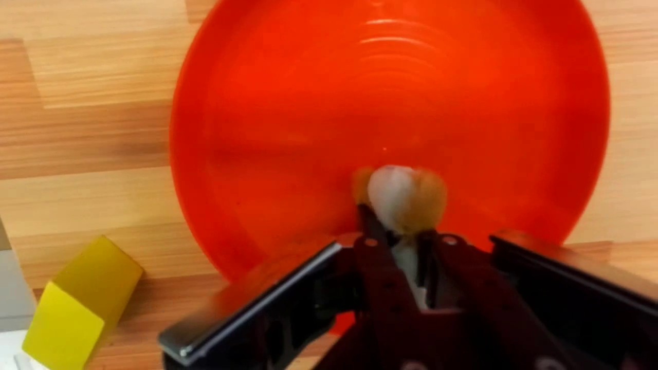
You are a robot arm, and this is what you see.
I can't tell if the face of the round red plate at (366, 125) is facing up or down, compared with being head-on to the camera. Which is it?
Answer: down
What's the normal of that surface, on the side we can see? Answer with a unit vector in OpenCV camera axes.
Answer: [0.01, 0.31, -0.95]
